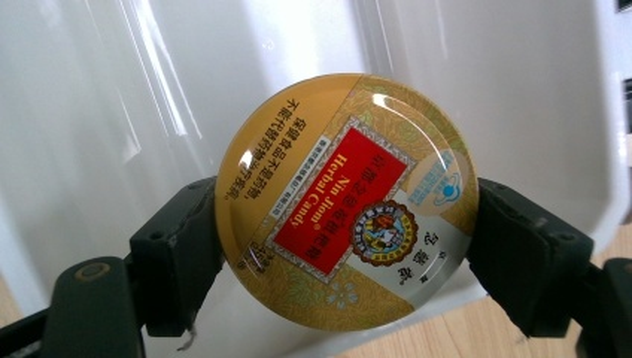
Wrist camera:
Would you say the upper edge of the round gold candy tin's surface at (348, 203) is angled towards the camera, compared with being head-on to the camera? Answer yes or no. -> yes
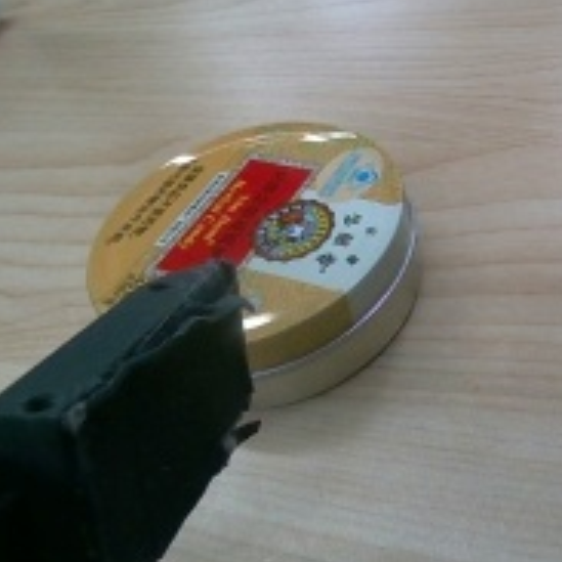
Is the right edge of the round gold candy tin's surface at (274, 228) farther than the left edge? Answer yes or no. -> no
